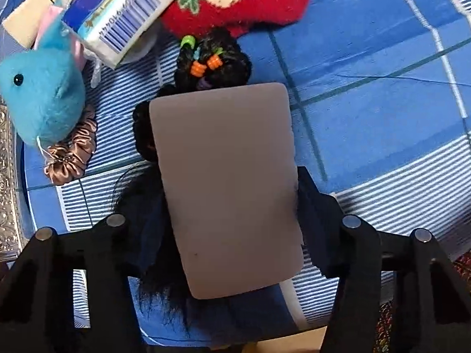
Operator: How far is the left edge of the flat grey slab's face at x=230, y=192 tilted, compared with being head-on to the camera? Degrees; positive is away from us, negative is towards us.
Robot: -10
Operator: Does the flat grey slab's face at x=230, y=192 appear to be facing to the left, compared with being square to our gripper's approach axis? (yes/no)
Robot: No.
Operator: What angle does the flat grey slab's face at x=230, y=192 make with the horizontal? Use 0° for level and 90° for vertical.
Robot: 27 degrees.
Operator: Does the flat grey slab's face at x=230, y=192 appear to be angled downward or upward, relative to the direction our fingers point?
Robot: Upward.
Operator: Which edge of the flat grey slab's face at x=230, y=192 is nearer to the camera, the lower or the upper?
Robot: The upper edge.
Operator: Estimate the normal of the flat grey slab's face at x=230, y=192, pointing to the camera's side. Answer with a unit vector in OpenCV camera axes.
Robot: [0.18, 0.24, -0.95]
